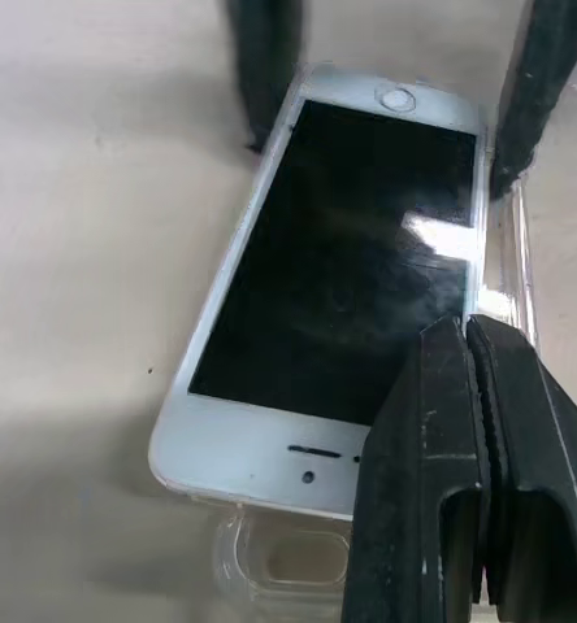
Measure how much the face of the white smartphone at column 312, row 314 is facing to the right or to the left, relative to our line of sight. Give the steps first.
Normal (right, down, forward): x=-0.10, y=-0.51, z=-0.86
Result: Left by 4 degrees
